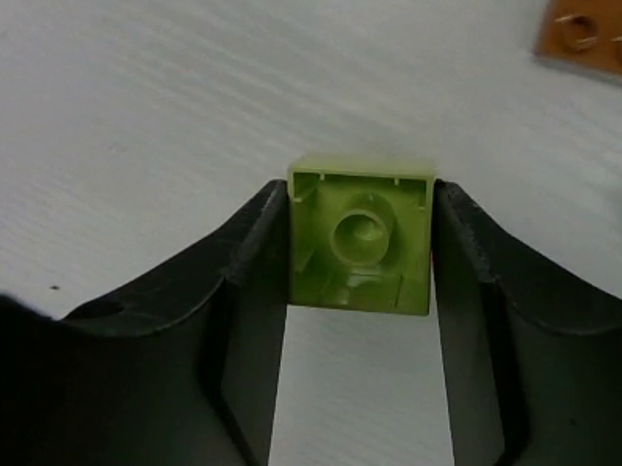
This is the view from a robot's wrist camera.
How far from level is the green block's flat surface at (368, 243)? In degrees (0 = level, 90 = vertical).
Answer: 8 degrees
